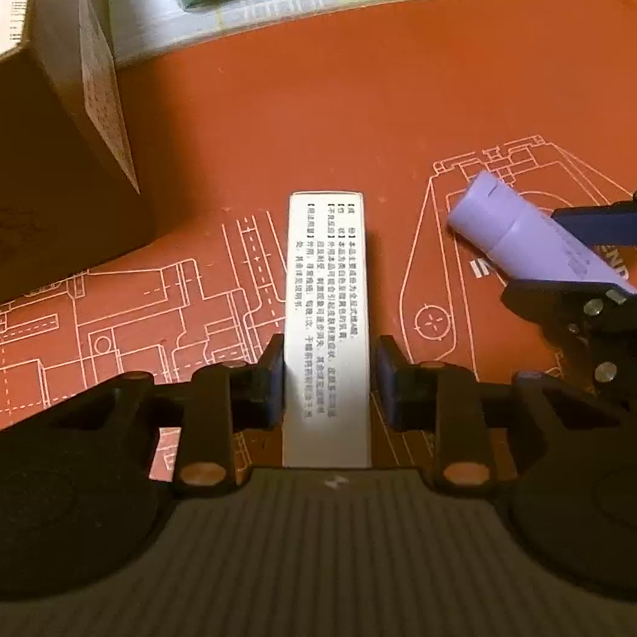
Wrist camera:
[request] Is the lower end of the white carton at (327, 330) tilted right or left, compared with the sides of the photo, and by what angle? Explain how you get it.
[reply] Ends: lower (324, 468); upper (330, 191)
Result: 1° left
